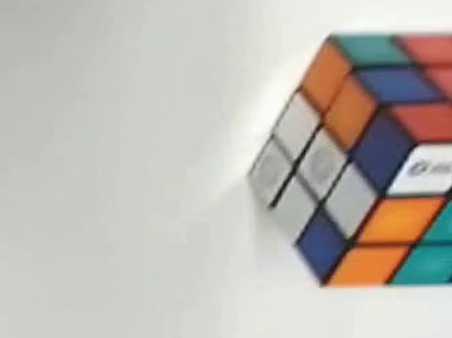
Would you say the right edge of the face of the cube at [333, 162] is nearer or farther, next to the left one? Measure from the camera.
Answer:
Nearer.
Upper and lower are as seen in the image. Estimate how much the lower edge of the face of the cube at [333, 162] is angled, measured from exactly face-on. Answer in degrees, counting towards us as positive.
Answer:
3
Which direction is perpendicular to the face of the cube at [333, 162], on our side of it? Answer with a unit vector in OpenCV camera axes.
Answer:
(-0.88, -0.02, -0.48)
